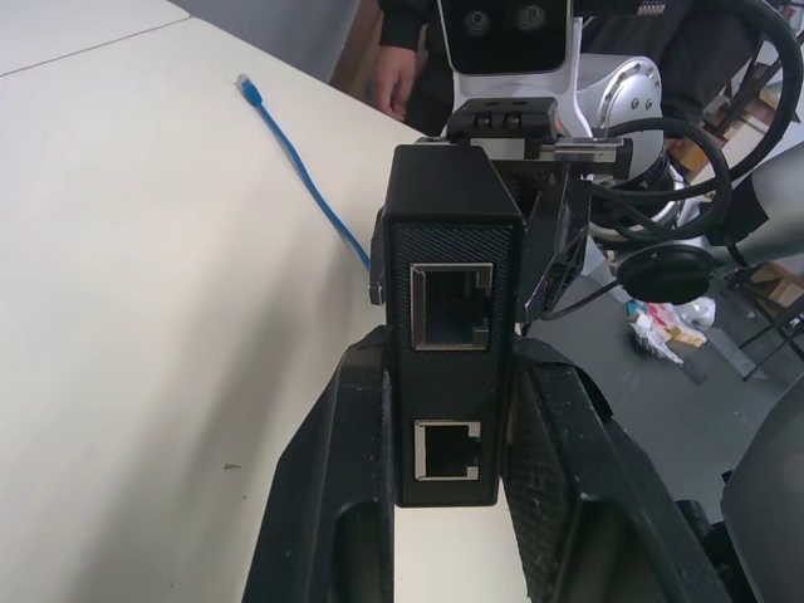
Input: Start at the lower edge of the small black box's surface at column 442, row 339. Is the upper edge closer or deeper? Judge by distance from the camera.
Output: Closer.
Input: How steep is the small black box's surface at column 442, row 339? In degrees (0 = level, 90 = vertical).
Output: 71°.
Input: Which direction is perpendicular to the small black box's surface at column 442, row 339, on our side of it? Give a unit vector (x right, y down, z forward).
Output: [-0.07, 0.27, -0.96]
